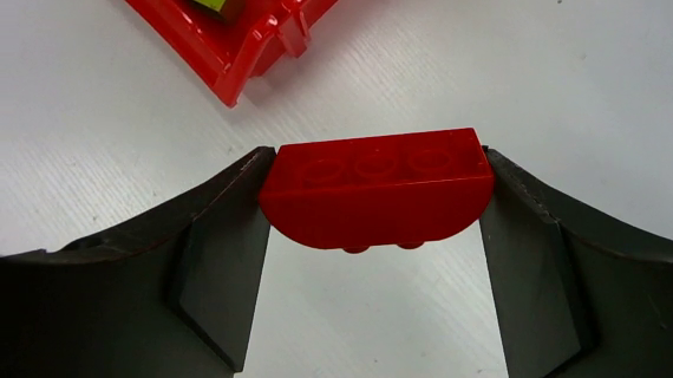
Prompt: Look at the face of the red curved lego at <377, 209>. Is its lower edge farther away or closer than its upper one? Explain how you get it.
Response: Normal (right, down, forward): x=-0.07, y=0.62, z=-0.78
Result: farther away

